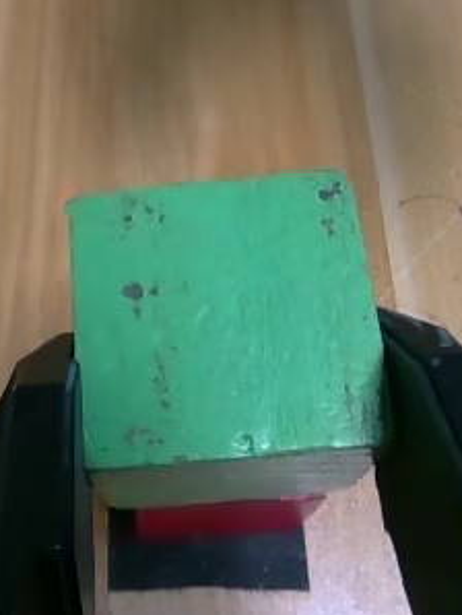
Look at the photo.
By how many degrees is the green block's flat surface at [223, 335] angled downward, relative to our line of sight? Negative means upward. -18
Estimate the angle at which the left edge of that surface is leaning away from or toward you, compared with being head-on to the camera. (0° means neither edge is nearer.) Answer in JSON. {"direction": "toward", "degrees": 2}
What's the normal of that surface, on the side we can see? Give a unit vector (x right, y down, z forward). [0.04, -0.34, -0.94]
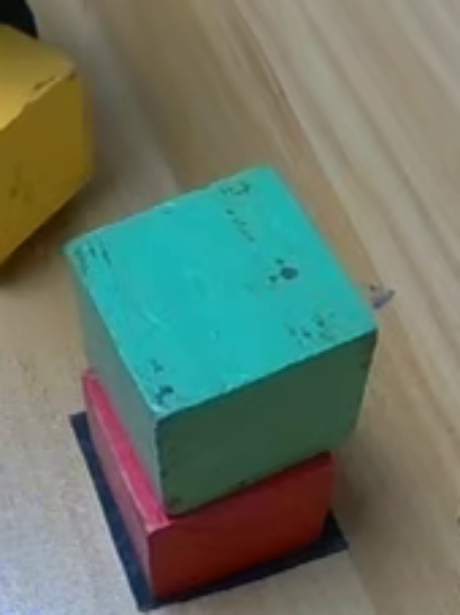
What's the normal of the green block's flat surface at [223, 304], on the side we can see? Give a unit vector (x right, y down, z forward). [0.02, -0.59, -0.80]
